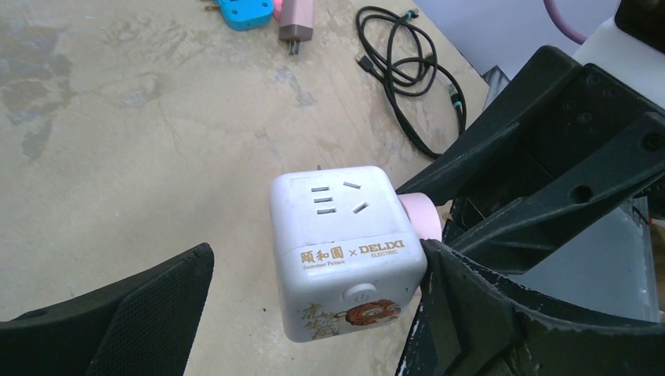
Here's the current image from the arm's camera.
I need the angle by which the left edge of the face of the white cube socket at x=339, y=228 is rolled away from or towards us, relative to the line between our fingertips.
5° towards

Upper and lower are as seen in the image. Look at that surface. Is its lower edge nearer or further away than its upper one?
Nearer

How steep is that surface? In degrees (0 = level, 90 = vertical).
30°

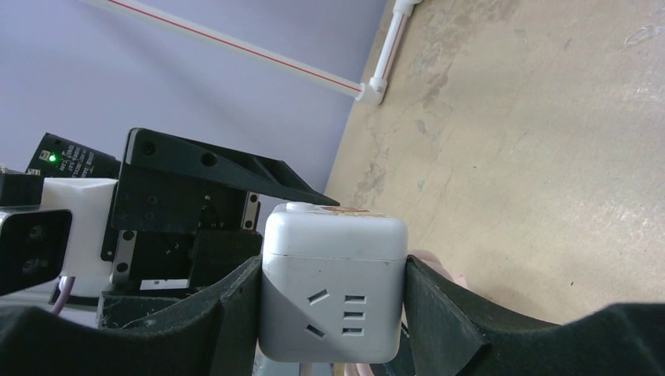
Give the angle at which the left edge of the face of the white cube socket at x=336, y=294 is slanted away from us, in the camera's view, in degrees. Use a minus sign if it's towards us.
-4

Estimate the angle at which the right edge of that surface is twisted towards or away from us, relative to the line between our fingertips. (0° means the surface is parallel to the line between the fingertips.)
4° away

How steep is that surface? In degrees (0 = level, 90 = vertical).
71°

